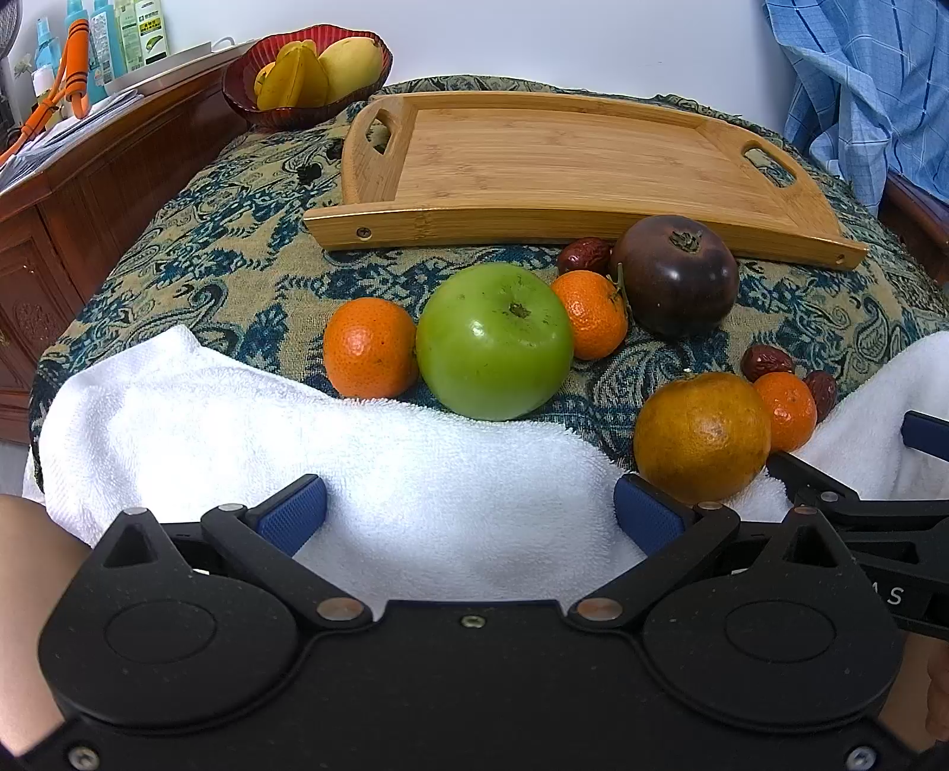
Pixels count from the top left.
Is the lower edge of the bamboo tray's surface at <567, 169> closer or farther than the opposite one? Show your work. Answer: Normal (right, down, forward): [0.00, -0.62, -0.78]
Result: Closer.
